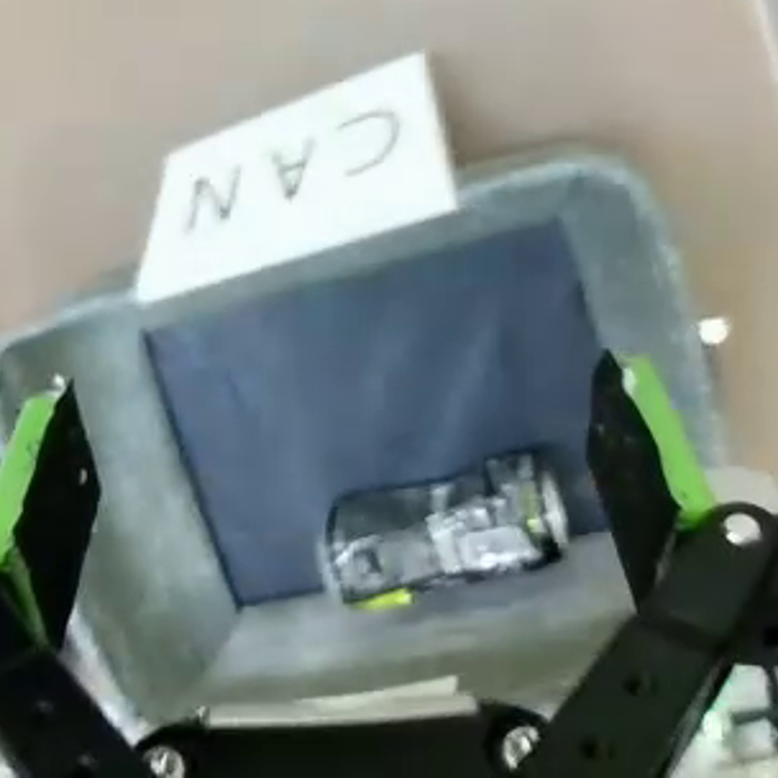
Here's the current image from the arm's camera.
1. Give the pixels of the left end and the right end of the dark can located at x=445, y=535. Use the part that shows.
x=325, y=559 and x=563, y=506
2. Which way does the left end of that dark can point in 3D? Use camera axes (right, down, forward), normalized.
(-0.95, 0.24, 0.22)
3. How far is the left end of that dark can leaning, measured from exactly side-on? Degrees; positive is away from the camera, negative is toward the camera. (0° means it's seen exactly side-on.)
11
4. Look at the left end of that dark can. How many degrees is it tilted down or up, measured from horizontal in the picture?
down by 13°
